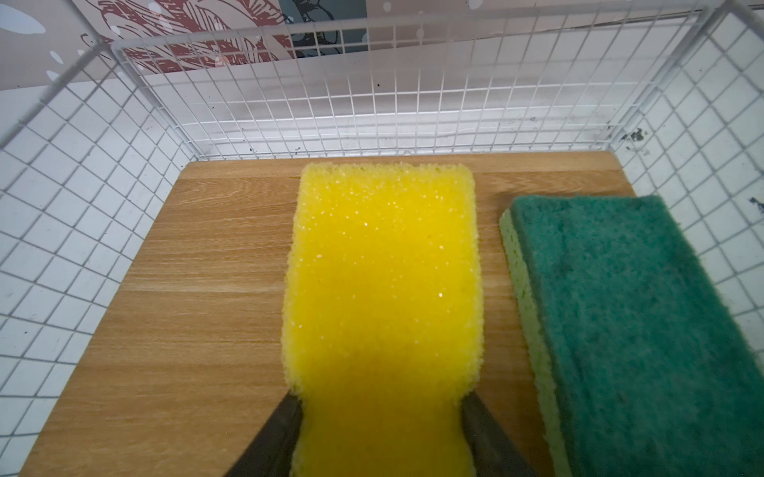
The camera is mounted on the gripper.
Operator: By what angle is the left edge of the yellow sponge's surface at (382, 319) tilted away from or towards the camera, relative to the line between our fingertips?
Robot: 3° away from the camera
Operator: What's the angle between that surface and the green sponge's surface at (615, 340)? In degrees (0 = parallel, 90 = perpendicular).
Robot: 13°
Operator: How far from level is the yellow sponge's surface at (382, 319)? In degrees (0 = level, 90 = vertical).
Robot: 14°
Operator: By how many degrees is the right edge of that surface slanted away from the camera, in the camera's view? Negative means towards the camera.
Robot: -3
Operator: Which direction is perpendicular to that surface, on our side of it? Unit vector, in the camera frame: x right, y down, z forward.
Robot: x=-0.05, y=-0.30, z=-0.95
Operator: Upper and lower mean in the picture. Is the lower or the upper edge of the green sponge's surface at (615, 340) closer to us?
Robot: the lower edge
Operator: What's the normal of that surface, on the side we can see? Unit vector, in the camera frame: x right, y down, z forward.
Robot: x=-0.06, y=-0.51, z=-0.86
